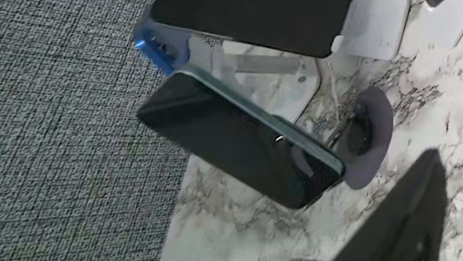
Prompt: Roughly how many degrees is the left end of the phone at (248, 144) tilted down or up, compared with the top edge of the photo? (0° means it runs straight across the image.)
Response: up by 30°

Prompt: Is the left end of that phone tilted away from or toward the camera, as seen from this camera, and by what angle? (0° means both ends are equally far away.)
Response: toward by 6°

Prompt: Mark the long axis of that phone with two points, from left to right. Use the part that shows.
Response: (155, 90) and (331, 192)

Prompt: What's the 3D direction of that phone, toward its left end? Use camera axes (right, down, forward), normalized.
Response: (-0.81, -0.59, -0.06)

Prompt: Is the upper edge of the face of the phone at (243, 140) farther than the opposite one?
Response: no

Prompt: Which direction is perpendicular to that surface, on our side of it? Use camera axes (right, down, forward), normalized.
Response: (-0.46, 0.69, -0.56)

